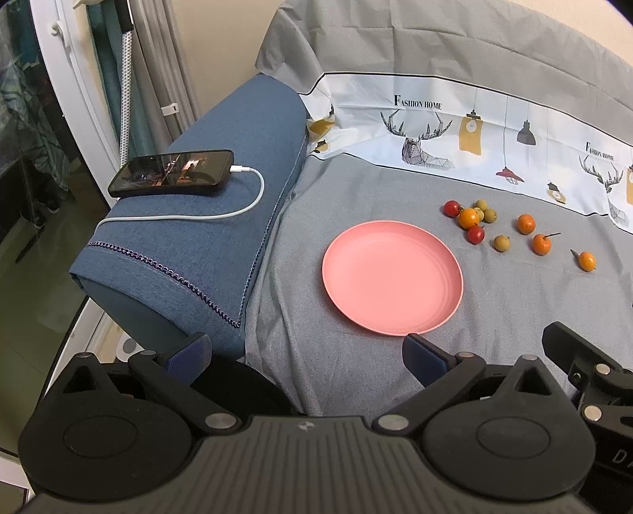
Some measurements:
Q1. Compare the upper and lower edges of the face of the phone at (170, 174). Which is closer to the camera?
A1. The lower edge.

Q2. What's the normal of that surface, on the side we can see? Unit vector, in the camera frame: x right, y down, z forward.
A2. (0.06, -0.62, -0.79)

